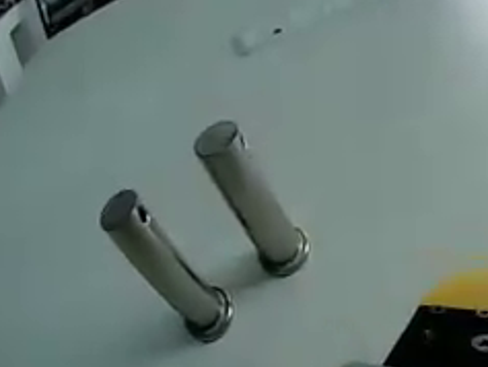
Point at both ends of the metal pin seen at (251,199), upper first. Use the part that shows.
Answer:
(211,125) and (297,269)
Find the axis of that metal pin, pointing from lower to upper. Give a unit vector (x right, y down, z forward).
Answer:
x=-0.42, y=-0.71, z=-0.57
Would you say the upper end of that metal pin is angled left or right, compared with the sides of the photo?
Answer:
left
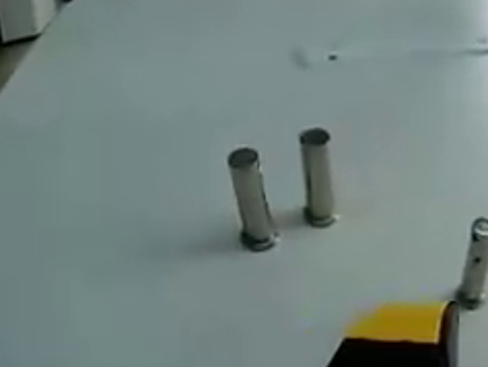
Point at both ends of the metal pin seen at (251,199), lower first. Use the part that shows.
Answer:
(262,250) and (241,147)
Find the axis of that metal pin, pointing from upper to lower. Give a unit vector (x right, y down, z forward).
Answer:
x=0.15, y=0.79, z=0.59
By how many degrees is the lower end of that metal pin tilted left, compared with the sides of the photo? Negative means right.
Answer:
-12
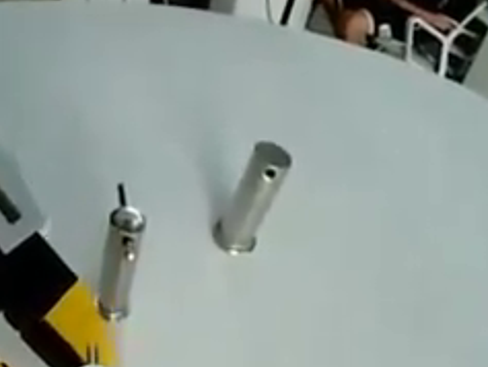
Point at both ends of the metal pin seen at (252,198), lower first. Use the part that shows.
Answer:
(224,249) and (279,146)
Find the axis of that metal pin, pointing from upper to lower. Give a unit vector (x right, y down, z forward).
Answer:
x=-0.36, y=0.71, z=0.61
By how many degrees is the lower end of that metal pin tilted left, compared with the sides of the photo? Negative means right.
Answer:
28
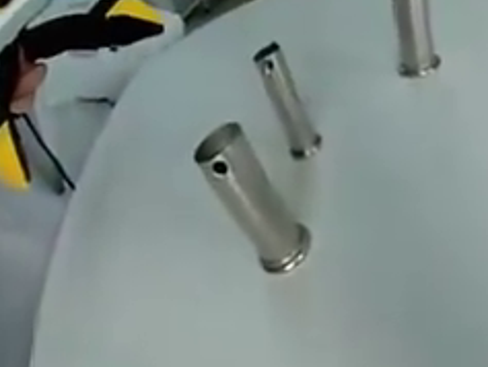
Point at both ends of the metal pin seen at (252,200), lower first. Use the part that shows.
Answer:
(297,265) and (211,134)
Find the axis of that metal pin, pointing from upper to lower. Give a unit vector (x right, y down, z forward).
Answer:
x=0.49, y=0.68, z=0.55
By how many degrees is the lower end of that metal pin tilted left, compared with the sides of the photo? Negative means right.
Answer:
-33
